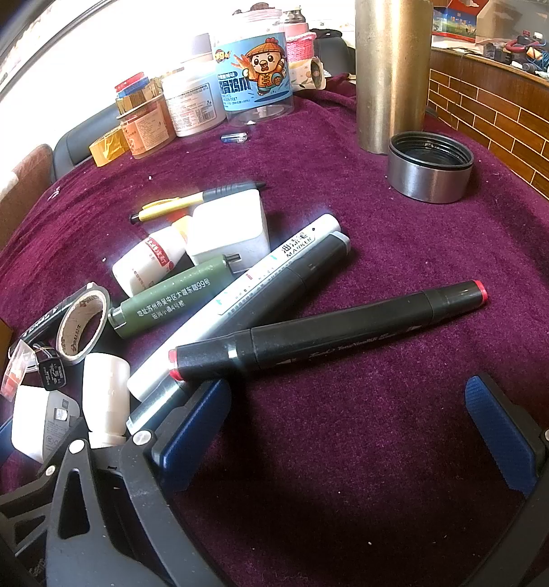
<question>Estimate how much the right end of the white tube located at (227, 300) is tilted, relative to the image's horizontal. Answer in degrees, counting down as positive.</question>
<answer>-40</answer>
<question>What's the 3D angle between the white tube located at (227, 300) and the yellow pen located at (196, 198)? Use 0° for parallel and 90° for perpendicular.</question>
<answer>38 degrees</answer>
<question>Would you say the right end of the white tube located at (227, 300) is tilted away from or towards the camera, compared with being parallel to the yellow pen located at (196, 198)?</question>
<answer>away</answer>
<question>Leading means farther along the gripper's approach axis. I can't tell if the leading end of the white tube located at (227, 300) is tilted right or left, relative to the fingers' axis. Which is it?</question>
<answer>right</answer>
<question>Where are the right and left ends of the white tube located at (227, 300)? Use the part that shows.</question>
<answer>(335, 218) and (129, 390)</answer>
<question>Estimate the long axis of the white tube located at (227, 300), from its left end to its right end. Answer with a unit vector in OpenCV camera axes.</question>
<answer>(0.76, -0.62, 0.21)</answer>
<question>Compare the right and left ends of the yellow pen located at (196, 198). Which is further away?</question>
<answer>left</answer>
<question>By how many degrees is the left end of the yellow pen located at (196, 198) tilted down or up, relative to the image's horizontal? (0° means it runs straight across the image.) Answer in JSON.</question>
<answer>{"direction": "down", "degrees": 15}</answer>
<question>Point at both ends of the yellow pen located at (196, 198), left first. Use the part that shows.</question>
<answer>(129, 219) and (265, 182)</answer>
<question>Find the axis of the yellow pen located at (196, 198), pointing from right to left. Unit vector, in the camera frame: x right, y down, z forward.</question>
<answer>(-0.97, 0.14, 0.19)</answer>
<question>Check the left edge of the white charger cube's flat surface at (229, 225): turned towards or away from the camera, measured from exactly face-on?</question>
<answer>away</answer>
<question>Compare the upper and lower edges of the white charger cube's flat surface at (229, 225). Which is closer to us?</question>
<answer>lower</answer>
